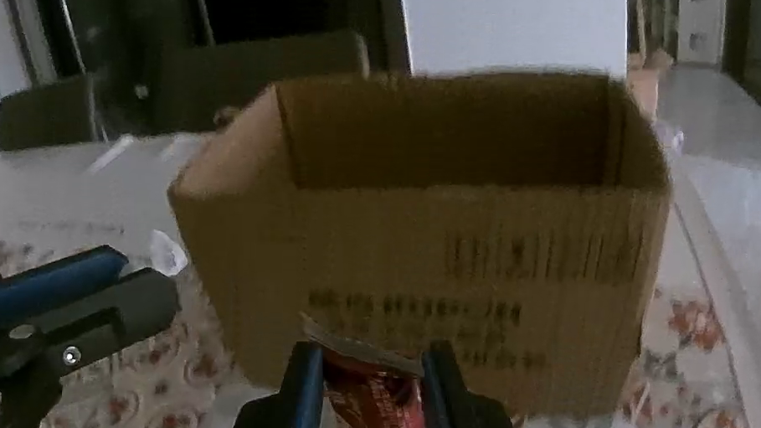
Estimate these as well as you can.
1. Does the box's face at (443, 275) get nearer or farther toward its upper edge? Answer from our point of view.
Nearer
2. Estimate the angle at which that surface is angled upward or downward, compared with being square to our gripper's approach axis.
21° down
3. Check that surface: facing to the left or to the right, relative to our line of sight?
Left
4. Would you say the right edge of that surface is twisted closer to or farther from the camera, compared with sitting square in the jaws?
Closer
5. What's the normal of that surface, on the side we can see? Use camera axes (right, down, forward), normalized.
x=-0.24, y=0.57, z=-0.79
